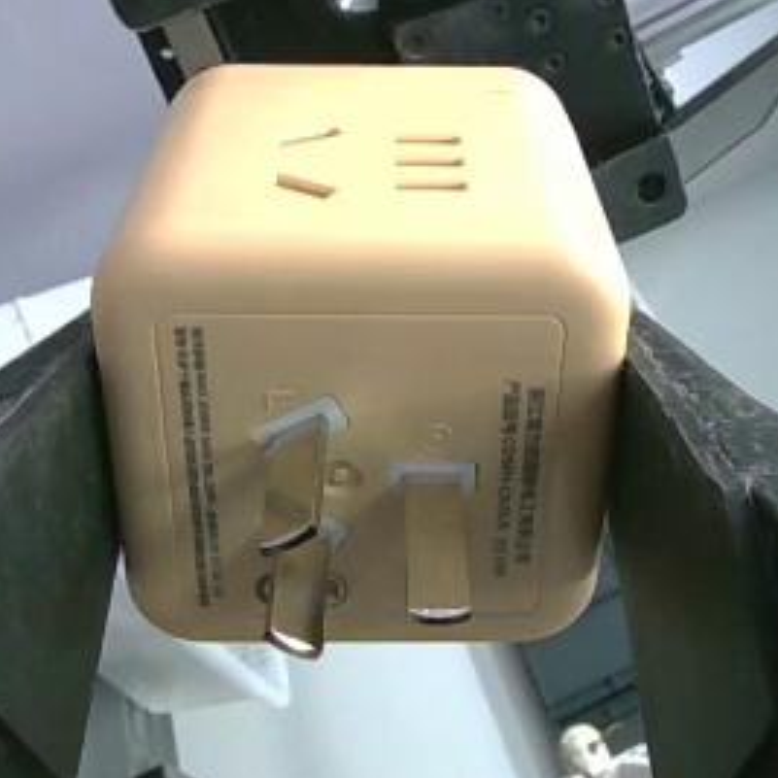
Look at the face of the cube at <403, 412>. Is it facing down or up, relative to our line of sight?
Down.
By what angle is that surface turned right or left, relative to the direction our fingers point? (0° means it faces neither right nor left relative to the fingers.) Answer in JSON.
{"direction": "right", "degrees": 3}
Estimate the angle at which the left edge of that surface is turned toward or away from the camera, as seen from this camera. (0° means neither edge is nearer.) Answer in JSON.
{"direction": "toward", "degrees": 2}
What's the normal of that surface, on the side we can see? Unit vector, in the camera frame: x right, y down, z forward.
x=0.02, y=0.53, z=-0.85
